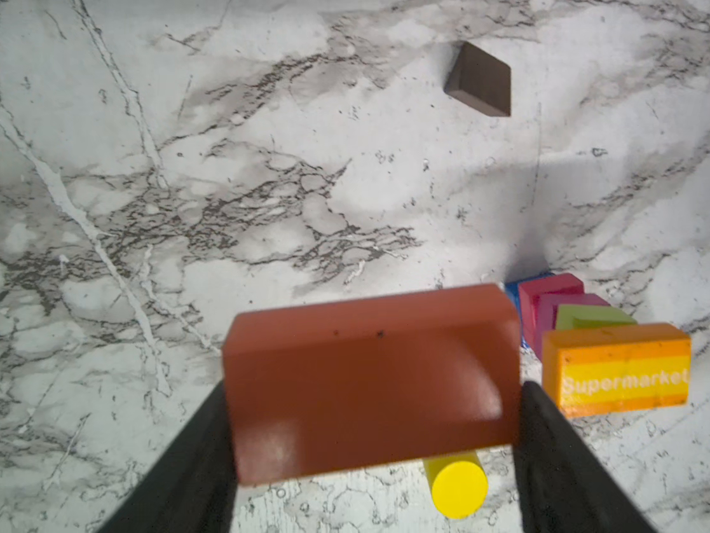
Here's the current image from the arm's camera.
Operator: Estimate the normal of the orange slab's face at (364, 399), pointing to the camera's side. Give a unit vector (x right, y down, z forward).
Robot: x=0.04, y=0.35, z=-0.93
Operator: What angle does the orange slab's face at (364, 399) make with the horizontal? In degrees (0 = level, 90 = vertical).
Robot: 3 degrees
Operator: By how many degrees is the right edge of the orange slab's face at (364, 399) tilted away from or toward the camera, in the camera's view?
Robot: Away from the camera by 4 degrees
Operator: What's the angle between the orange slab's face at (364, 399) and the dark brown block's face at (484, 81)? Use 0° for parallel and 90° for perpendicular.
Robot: 46 degrees
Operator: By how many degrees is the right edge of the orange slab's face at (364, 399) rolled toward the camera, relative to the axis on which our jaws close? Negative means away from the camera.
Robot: -4
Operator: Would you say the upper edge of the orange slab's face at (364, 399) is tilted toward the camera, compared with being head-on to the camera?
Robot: Yes
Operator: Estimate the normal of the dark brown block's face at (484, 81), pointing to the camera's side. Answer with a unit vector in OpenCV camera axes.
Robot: x=0.34, y=-0.36, z=-0.87
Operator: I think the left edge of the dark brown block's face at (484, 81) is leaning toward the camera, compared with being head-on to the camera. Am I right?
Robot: Yes
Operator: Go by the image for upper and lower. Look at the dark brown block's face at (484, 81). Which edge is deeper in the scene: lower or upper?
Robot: The upper edge
